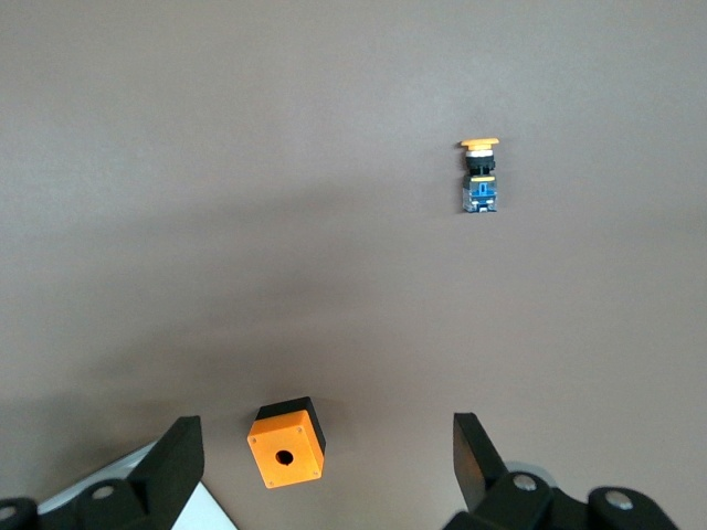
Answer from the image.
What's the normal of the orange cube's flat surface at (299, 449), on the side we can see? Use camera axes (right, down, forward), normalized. [-0.04, 0.25, -0.97]
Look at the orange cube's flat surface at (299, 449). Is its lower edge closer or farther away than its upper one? farther away
